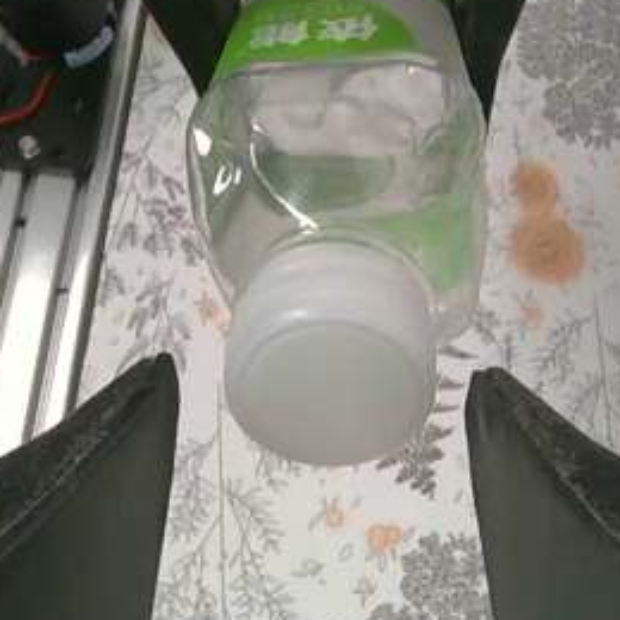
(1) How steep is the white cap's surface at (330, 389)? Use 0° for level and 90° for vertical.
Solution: 58°
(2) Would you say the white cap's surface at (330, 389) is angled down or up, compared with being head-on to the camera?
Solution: down
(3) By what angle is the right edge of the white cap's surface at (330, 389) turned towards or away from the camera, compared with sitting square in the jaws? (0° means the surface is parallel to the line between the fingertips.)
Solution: 3° away from the camera
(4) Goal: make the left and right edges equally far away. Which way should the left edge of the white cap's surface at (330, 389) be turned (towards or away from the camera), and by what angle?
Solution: turn it 3° away from the camera
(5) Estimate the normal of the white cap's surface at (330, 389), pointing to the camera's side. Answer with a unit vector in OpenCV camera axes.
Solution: [0.03, 0.59, -0.81]
